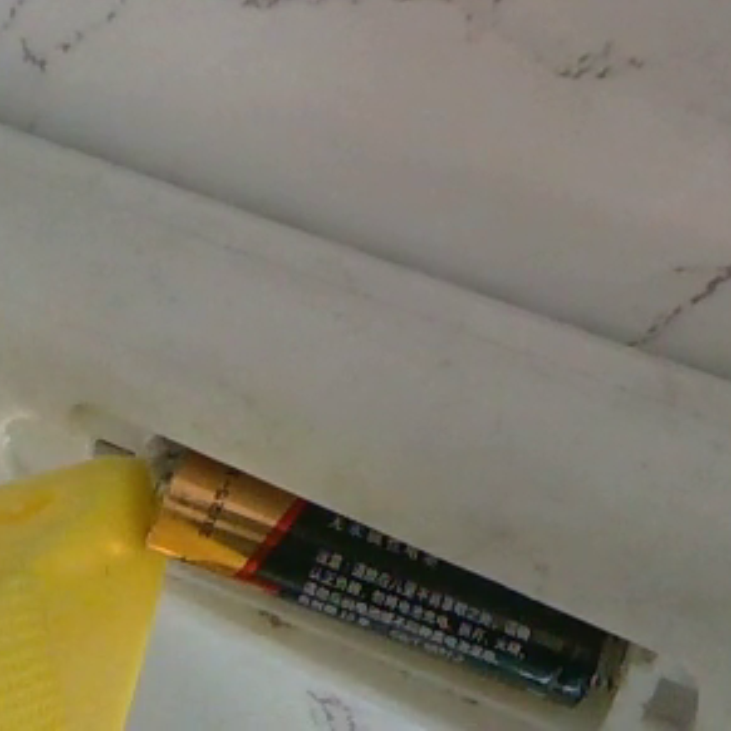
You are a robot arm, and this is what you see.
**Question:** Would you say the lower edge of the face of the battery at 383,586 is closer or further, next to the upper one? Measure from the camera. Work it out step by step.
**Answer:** Normal (right, down, forward): x=-0.20, y=0.17, z=-0.96
Result: further

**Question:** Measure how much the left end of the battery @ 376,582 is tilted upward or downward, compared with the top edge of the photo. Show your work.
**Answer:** Ends: left 141,483; right 614,681
Result: 23° up

